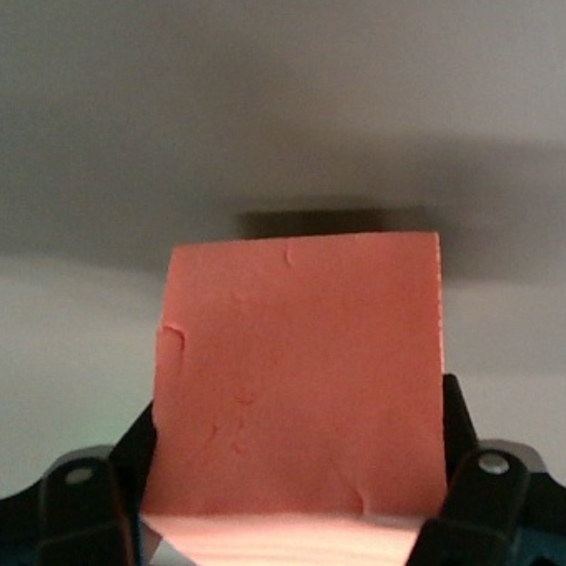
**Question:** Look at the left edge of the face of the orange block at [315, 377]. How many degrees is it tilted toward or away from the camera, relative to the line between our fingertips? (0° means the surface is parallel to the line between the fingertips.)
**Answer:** 6° away from the camera.

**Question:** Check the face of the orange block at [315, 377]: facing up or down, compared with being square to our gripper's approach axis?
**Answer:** Up.

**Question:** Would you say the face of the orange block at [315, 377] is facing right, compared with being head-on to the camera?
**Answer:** Nope.

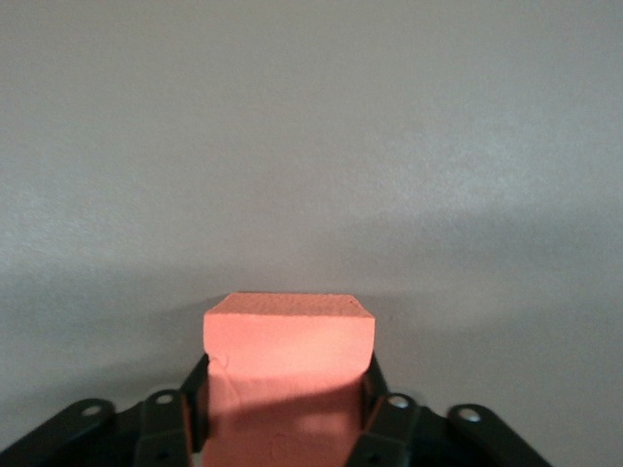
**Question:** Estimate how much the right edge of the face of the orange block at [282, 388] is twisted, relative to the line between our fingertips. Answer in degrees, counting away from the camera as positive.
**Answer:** 2

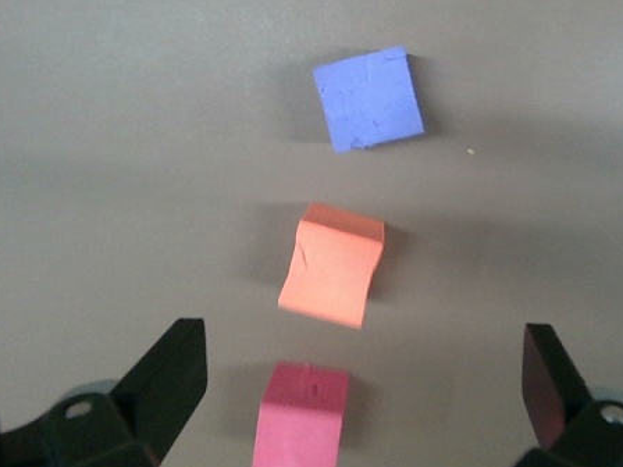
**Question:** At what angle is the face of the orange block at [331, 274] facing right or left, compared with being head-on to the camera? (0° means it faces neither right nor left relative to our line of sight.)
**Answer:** 4° left.

